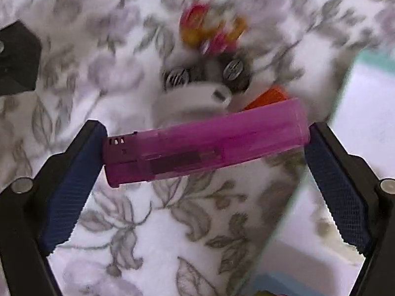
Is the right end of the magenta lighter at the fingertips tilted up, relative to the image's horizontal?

Yes

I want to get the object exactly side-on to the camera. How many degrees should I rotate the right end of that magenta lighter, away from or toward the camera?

Turn it 1° away from the camera

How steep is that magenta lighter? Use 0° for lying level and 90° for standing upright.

5°

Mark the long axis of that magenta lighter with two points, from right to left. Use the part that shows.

(307, 118) and (103, 165)

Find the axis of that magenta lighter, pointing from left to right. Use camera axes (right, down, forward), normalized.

[0.97, -0.23, -0.05]

